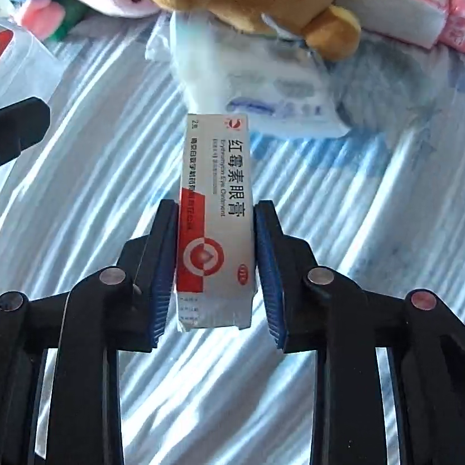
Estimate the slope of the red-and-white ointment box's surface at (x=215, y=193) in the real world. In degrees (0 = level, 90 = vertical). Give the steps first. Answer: Normal (right, down, forward): (0.06, -0.25, -0.97)
Up: (-0.06, -0.15, -0.99)
Result: 9 degrees
